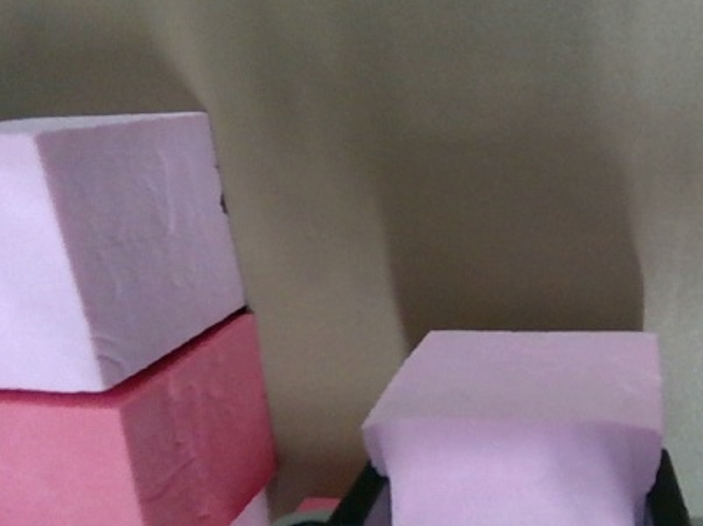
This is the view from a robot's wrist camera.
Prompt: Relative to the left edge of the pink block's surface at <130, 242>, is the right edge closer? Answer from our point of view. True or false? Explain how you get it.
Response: Normal (right, down, forward): x=0.91, y=-0.02, z=-0.42
Result: false

